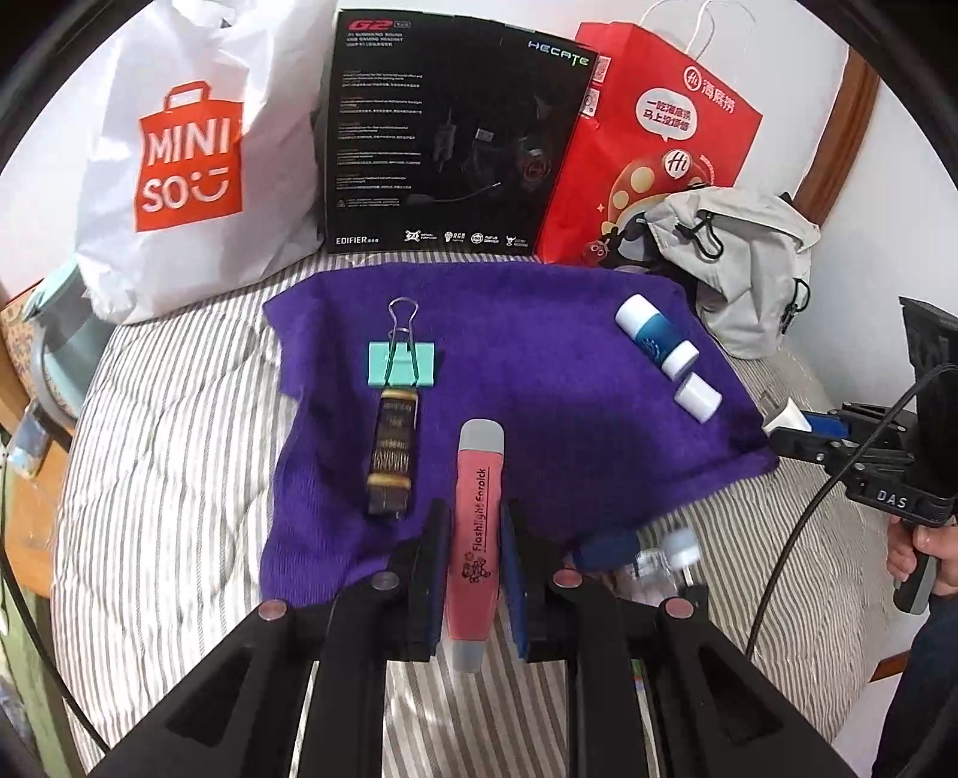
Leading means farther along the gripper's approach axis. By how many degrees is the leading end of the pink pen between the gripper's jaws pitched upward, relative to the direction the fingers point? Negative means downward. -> 49
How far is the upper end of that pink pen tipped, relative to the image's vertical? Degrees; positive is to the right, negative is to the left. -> 5
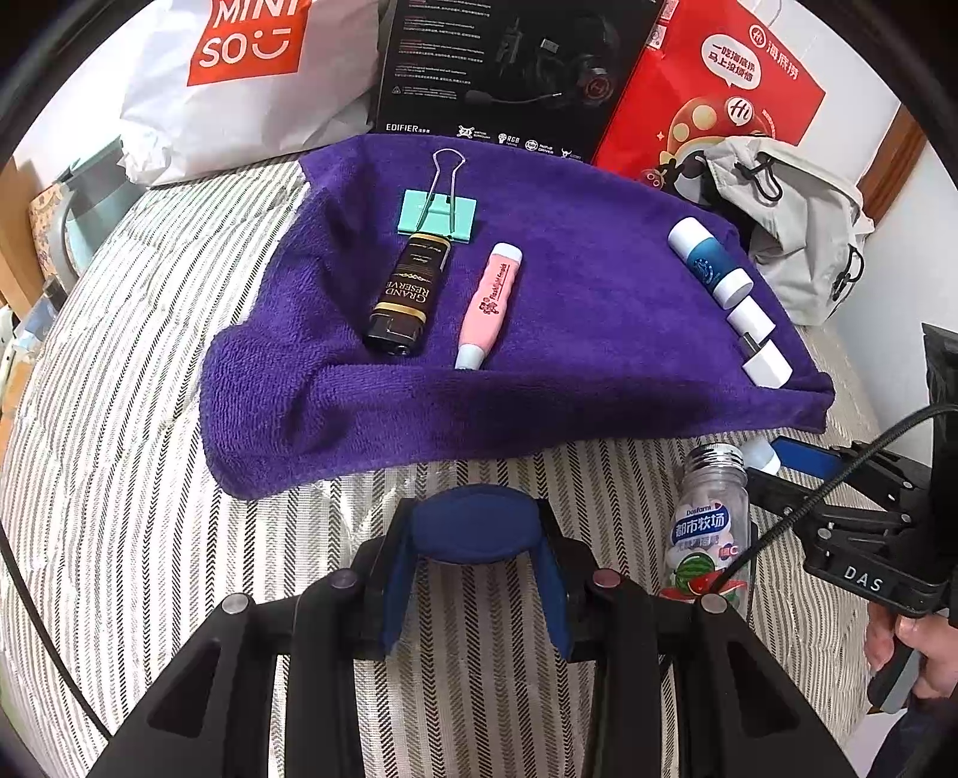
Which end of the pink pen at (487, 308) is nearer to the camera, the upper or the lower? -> Lower
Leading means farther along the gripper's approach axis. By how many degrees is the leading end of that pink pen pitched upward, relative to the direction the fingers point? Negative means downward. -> 46
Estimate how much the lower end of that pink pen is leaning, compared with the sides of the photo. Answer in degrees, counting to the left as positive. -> 20
